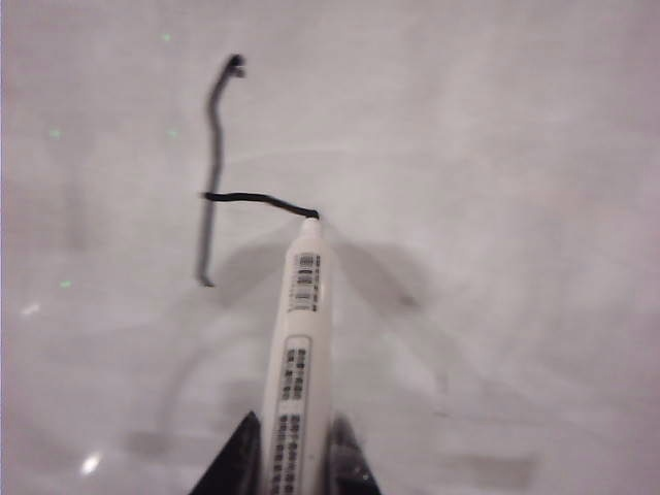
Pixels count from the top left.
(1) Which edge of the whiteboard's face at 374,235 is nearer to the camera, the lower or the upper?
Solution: the upper edge
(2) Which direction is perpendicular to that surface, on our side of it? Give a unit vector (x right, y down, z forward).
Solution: [-0.10, 0.40, -0.91]
